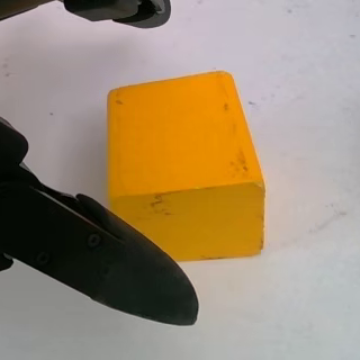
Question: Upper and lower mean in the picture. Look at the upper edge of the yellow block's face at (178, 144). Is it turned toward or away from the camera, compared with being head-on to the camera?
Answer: away

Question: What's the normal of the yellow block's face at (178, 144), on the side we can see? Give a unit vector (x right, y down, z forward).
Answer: [-0.13, -0.51, -0.85]

